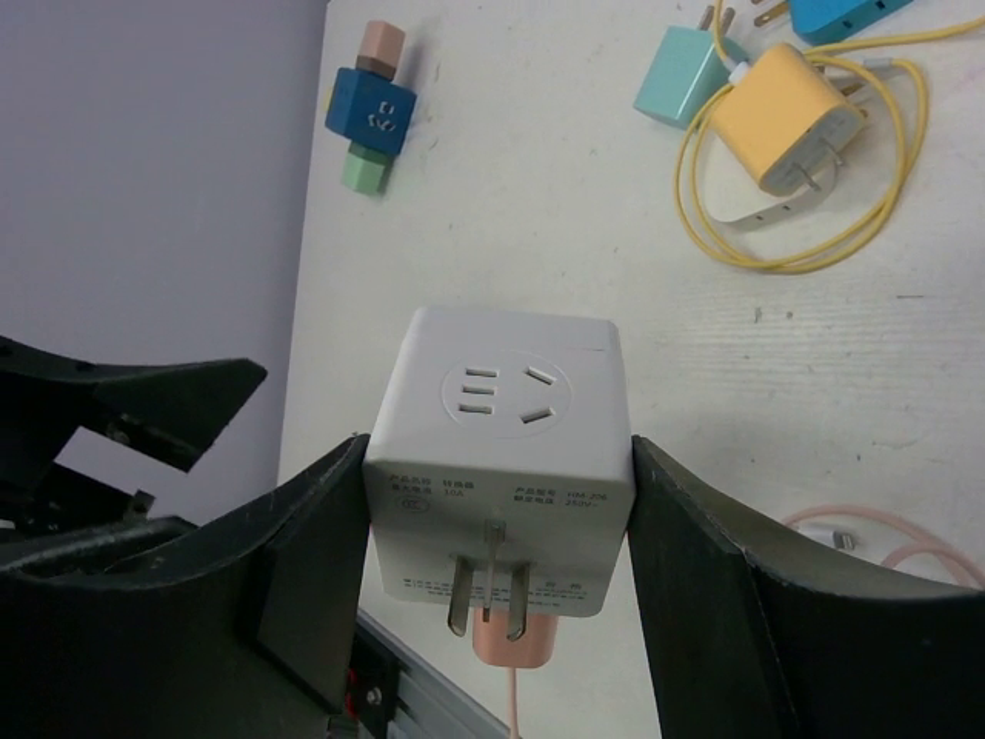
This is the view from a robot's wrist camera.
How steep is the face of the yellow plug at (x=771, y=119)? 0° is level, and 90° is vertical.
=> 1 degree
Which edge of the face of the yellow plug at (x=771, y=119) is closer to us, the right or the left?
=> The right edge
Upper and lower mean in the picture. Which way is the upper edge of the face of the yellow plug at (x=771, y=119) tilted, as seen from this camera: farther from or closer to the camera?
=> Farther from the camera
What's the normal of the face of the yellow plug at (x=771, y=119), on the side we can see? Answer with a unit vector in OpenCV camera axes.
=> (-0.79, -0.08, -0.60)
